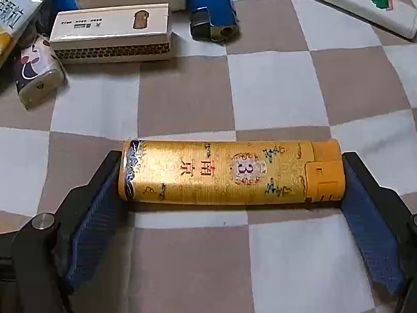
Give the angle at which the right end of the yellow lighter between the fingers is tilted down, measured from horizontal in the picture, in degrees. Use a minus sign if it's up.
1
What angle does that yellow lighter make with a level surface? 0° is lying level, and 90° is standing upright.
0°
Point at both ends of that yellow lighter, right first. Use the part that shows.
(344, 172) and (118, 169)
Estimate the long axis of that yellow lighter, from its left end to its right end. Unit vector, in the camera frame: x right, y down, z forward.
[1.00, 0.02, -0.07]
